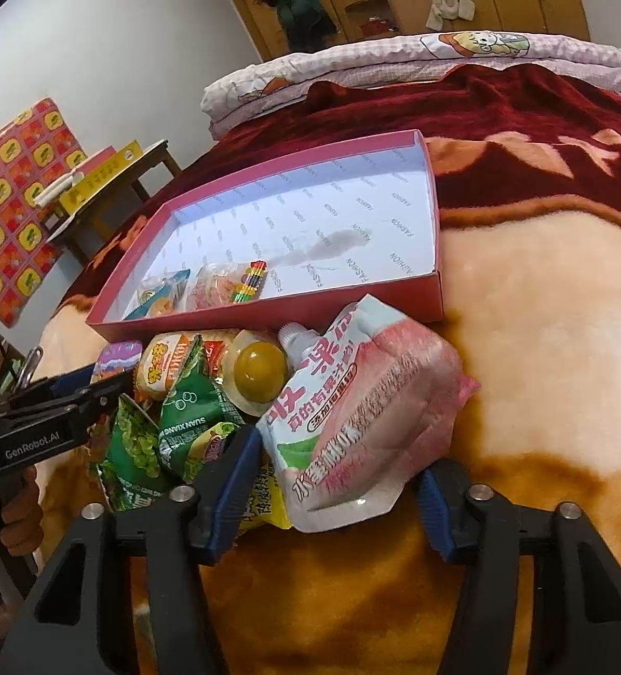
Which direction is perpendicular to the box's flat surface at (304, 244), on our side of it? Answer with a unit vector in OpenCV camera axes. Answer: [-0.36, -0.55, -0.75]
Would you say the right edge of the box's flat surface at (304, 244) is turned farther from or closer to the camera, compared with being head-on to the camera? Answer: closer to the camera
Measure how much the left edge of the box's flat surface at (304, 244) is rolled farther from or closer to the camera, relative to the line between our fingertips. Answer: 18 deg farther from the camera
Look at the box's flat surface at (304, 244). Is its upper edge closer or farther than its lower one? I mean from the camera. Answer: farther
